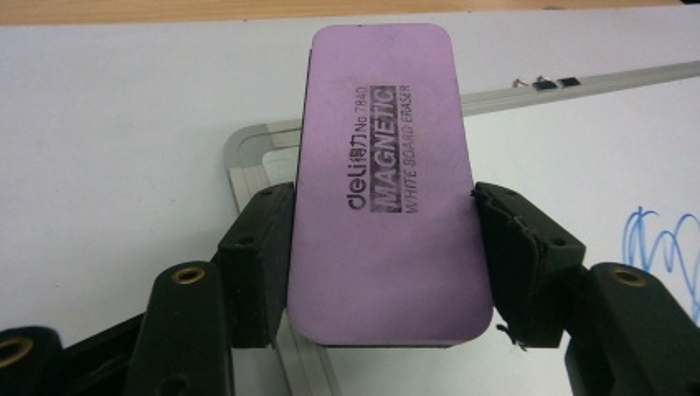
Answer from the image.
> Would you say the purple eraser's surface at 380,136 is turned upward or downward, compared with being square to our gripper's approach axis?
upward
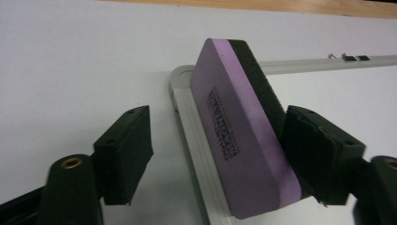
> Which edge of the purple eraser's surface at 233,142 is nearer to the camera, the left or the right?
the right edge
